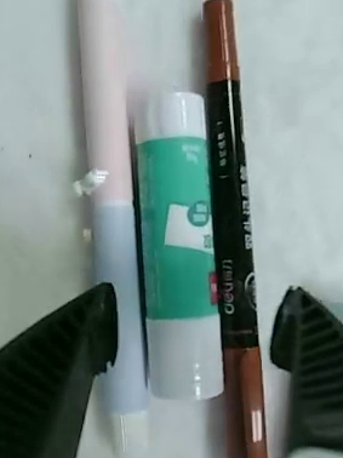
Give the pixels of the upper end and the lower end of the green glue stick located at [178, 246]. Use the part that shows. [165, 92] and [190, 400]
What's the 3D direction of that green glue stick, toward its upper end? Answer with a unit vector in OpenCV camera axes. [-0.08, -1.00, 0.02]
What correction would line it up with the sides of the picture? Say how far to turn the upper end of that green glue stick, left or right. turn it right by 5°
